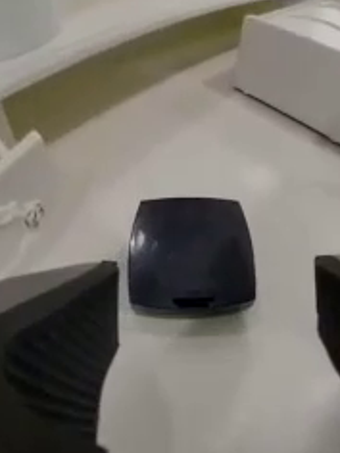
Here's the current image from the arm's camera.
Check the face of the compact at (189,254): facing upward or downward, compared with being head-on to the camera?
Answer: upward
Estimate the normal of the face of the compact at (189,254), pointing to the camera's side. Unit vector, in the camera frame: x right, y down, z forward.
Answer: x=-0.03, y=-0.51, z=-0.86
